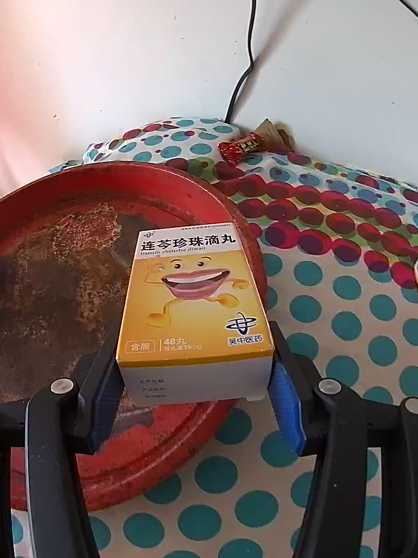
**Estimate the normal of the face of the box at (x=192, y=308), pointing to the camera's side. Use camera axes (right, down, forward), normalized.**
(-0.03, -0.77, -0.64)

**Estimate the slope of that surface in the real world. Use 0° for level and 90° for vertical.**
13°

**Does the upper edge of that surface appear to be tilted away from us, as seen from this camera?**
yes

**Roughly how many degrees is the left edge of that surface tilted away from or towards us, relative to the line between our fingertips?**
away by 4°

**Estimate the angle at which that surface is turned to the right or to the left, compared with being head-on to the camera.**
left by 5°

